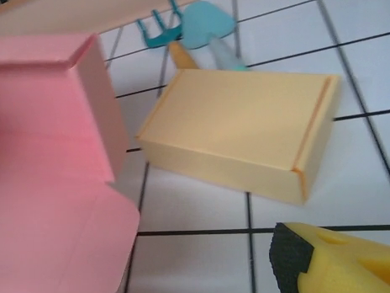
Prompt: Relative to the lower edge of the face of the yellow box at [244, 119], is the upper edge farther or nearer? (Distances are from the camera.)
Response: farther

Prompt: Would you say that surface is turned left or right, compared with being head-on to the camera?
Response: left

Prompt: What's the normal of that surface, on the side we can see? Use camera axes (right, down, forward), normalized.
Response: [-0.29, -0.61, -0.74]

